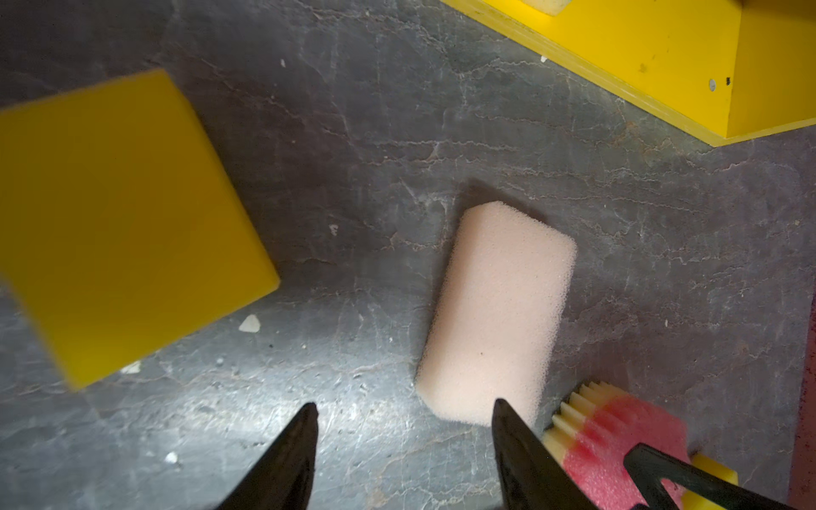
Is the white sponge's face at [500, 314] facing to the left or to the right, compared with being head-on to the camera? Right
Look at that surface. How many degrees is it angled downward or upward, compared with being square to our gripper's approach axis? 25° up
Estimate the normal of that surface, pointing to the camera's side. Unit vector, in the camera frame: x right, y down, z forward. [0.33, 0.04, -0.94]
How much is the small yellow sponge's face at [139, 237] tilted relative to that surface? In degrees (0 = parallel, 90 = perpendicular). 2°
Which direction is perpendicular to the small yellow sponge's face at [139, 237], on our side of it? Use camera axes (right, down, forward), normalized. [0.35, 0.03, -0.93]
